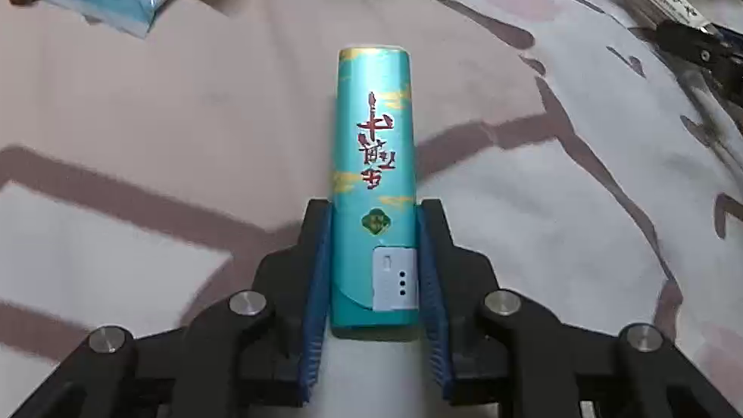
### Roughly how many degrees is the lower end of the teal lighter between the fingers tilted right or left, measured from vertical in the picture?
1° right.

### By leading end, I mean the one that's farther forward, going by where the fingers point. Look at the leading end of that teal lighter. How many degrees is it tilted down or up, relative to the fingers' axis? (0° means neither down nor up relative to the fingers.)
45° up.

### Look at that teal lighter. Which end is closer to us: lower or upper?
The lower end.

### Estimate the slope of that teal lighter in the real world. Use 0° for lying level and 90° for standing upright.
11°.

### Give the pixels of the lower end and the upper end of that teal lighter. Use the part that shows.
(374, 328) and (372, 47)

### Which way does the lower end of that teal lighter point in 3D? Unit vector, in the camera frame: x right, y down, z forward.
(0.01, 0.96, -0.27)

